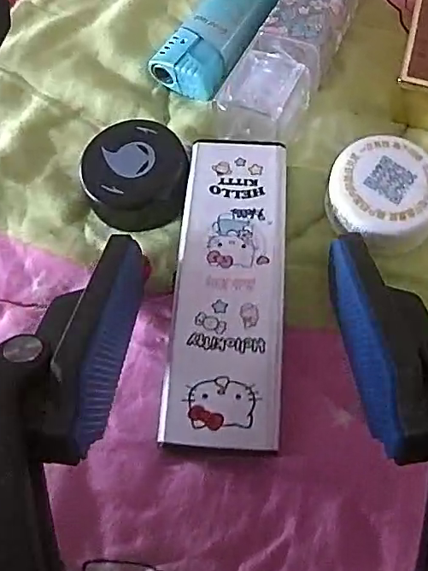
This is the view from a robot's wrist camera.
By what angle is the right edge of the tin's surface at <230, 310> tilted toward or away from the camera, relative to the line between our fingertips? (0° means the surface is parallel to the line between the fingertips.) Toward the camera by 2 degrees
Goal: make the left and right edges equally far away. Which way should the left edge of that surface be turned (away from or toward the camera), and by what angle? Turn it toward the camera by 3 degrees
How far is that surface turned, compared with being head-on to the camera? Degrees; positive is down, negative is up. -17
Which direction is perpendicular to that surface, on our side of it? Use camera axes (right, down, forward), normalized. [-0.07, -0.34, -0.94]
